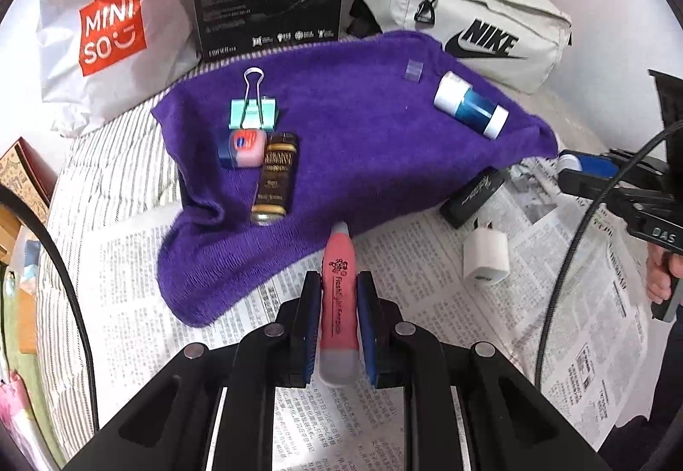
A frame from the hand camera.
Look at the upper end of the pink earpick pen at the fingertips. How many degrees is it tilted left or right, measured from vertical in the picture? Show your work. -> Ends: upper (339, 222); lower (339, 387)
Result: 0°
